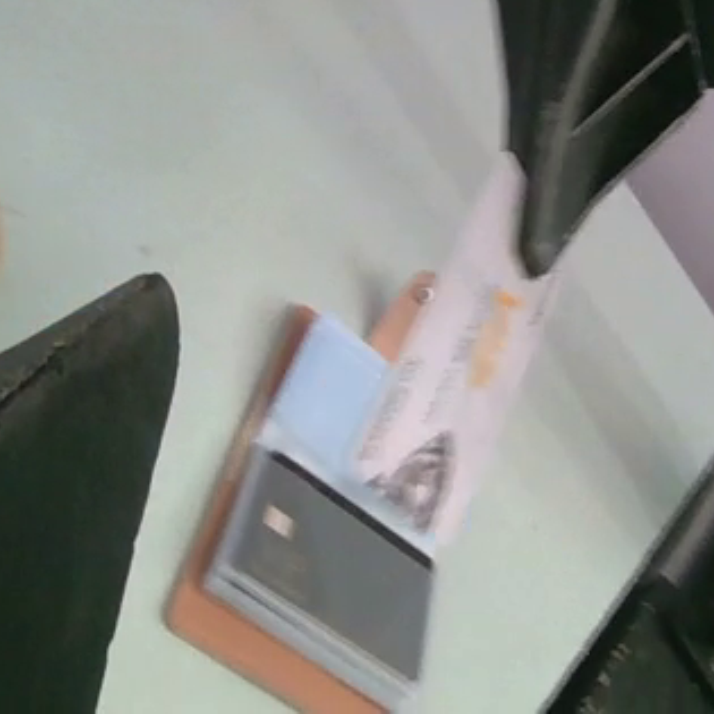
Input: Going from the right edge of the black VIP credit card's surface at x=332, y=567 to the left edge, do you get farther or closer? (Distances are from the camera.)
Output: closer
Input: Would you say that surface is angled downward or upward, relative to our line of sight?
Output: upward
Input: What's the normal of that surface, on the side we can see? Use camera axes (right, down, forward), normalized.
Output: (0.64, -0.45, -0.62)
